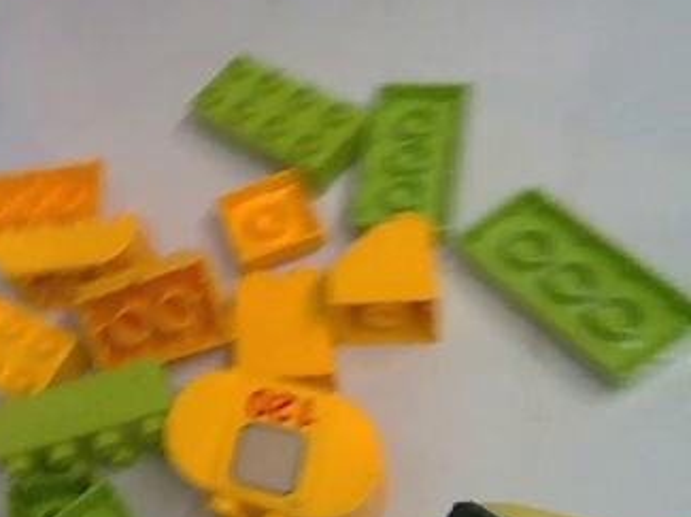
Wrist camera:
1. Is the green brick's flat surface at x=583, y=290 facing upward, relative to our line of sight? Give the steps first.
Normal (right, down, forward): [-0.12, -0.49, -0.86]
Result: yes
